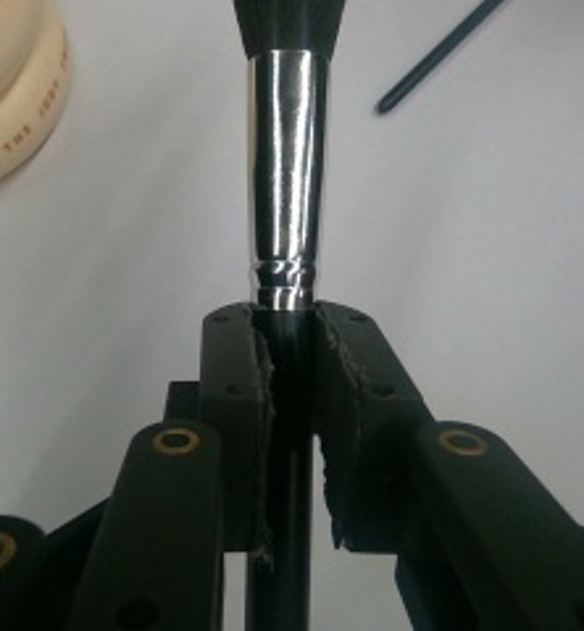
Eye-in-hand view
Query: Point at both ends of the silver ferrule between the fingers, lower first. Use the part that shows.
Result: (282, 309) and (289, 51)
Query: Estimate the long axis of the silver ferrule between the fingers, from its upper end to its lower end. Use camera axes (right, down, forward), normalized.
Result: [-0.03, 1.00, 0.09]
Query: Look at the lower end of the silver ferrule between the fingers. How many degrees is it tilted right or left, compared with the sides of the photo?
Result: 1° left
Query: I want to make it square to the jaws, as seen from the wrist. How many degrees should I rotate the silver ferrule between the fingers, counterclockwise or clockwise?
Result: Turn it 1° counterclockwise
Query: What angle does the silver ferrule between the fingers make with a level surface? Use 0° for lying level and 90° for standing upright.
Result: 21°
